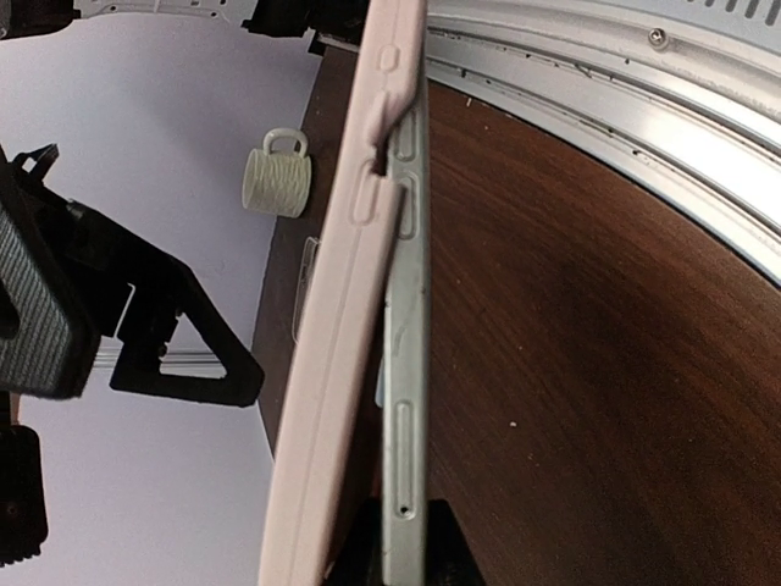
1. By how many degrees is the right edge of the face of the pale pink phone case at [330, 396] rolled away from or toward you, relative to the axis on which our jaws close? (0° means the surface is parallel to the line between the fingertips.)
Toward me by 6 degrees
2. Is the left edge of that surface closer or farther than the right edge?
Farther
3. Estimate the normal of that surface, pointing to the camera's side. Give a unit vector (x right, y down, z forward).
[-0.13, -0.18, -0.97]
